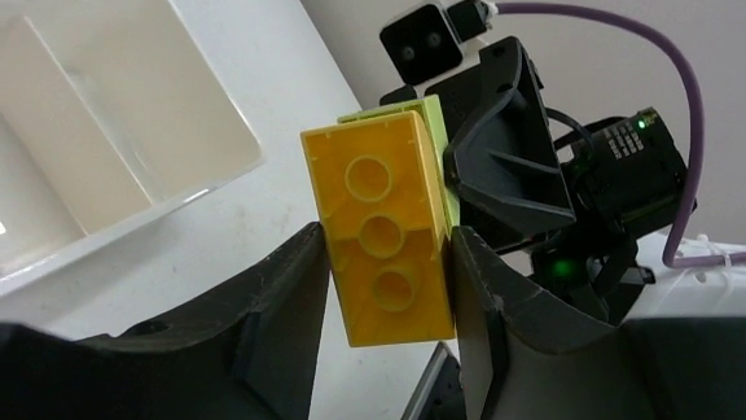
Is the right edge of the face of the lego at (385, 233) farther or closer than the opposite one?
Closer.

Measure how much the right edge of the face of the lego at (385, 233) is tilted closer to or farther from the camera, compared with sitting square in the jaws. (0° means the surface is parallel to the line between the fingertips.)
7 degrees closer.

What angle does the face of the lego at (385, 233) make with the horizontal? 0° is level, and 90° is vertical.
77 degrees.

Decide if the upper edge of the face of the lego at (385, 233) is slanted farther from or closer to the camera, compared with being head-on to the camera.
Closer.

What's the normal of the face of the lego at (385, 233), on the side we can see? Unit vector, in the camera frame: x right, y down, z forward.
[-0.21, 0.15, -0.97]

